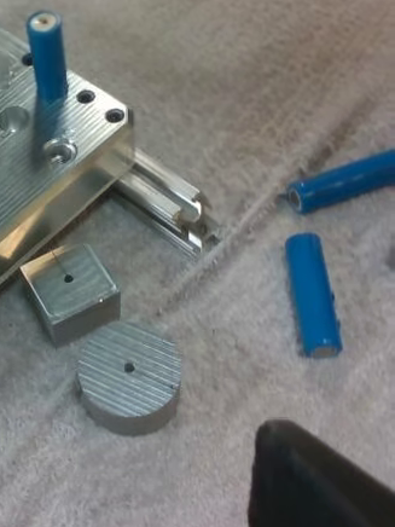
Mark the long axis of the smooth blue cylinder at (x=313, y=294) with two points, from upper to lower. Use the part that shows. (x=303, y=233) and (x=322, y=357)
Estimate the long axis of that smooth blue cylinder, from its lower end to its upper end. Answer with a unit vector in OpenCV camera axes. x=-0.05, y=-0.85, z=0.52
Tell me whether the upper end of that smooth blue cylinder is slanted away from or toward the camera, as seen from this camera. away
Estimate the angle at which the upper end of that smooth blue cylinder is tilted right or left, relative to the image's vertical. left by 9 degrees
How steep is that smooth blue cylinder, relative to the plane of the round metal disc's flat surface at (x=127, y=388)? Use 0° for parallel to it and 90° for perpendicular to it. 2 degrees
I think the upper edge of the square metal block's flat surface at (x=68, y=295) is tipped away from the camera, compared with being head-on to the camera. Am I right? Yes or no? yes
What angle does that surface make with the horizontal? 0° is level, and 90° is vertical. 1 degree
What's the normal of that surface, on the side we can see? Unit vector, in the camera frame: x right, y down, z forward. x=0.04, y=-0.51, z=-0.86
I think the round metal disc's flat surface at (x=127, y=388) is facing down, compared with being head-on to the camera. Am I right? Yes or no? no
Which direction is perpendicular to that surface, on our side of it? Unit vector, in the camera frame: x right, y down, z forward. x=0.07, y=-0.49, z=-0.87
